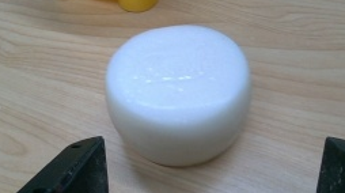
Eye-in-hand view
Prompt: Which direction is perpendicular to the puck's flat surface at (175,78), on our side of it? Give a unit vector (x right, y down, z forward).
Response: x=-0.07, y=-0.66, z=-0.75

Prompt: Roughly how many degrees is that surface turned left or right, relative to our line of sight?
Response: left by 5°

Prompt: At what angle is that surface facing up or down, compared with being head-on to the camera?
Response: up by 45°

